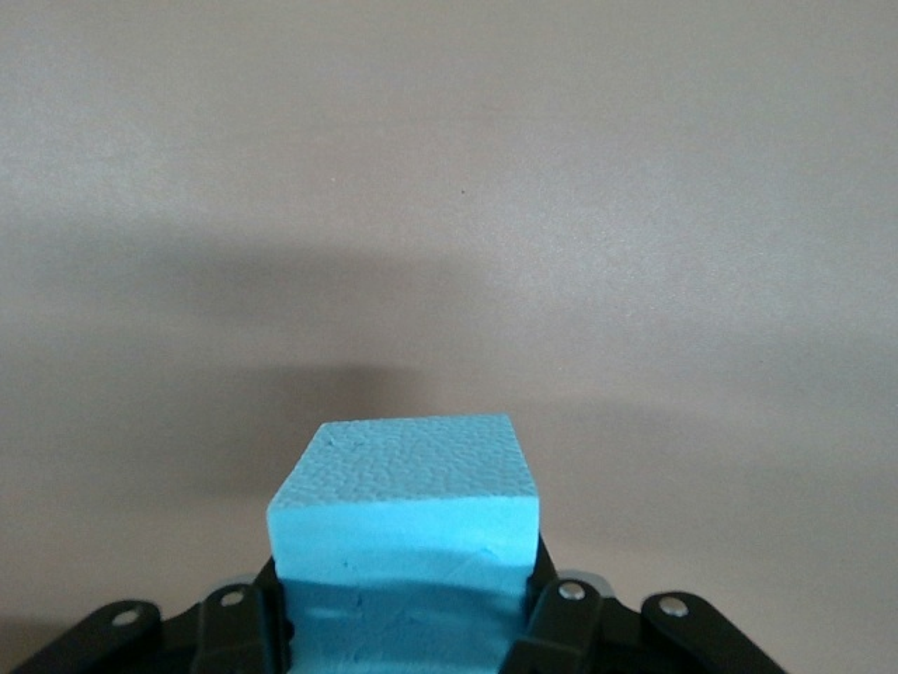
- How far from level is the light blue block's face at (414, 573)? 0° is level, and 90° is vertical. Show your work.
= Normal (right, down, forward): x=0.05, y=0.19, z=-0.98
Up: x=0.01, y=0.13, z=-0.99
Result: 4°.
